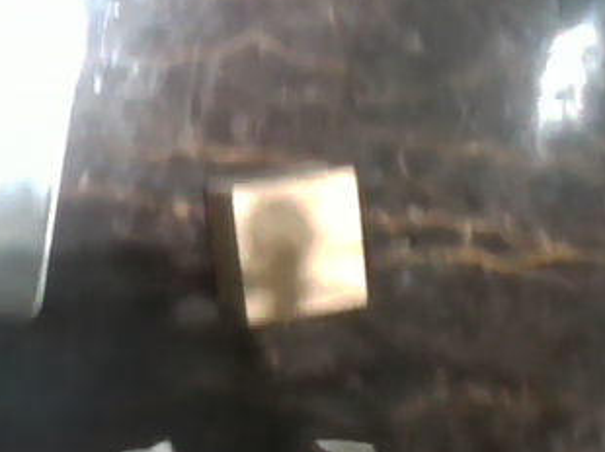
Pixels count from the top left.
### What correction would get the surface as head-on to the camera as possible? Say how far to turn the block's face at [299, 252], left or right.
turn it 18° left

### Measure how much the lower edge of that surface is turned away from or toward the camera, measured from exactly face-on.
6° away

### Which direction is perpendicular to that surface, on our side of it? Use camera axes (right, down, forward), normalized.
(0.31, 0.06, -0.95)

